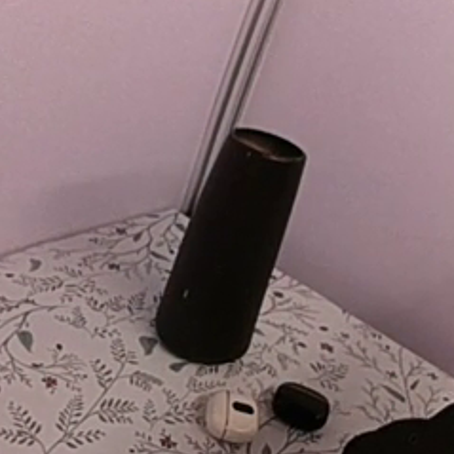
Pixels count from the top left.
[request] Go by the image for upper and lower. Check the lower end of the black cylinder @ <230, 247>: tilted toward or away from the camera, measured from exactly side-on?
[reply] away from the camera
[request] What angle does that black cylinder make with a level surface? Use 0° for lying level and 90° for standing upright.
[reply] 87 degrees
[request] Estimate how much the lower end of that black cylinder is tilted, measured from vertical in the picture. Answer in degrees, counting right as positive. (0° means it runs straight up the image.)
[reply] -19
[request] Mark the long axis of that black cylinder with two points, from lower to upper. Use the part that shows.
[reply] <191, 361> and <272, 134>
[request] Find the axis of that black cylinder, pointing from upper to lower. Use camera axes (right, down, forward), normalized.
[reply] [-0.30, 0.89, 0.35]
